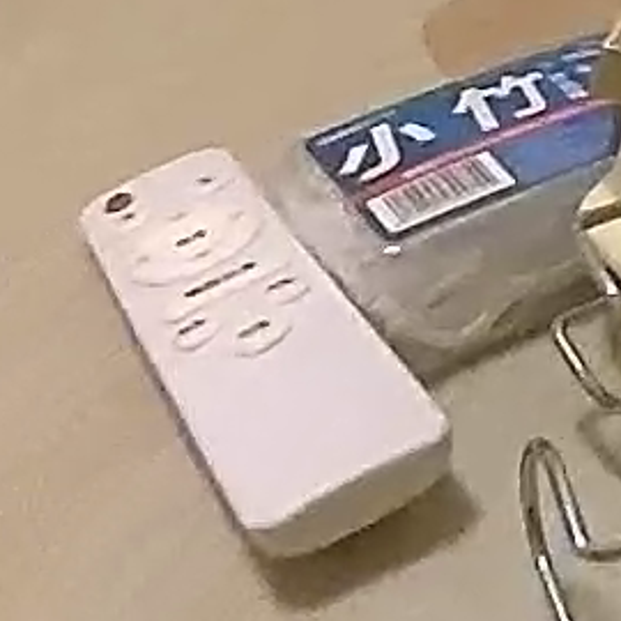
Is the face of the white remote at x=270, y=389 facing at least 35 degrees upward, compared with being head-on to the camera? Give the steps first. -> Normal (right, down, forward): x=-0.28, y=-0.81, z=-0.51
Result: yes
